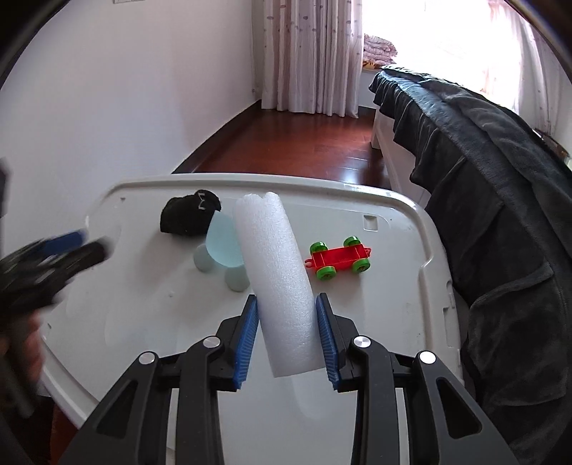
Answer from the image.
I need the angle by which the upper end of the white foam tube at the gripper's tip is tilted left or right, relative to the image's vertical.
Left by 14°
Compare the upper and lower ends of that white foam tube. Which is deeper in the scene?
Upper
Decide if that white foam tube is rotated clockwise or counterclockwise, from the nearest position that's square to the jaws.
Counterclockwise
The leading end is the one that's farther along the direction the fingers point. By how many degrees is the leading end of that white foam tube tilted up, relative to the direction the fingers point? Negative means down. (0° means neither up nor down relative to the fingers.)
50
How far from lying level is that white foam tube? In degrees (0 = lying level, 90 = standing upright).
13°
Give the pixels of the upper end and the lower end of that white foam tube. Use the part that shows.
(256, 192) and (301, 374)
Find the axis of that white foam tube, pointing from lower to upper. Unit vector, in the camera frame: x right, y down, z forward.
(-0.24, -0.85, 0.48)
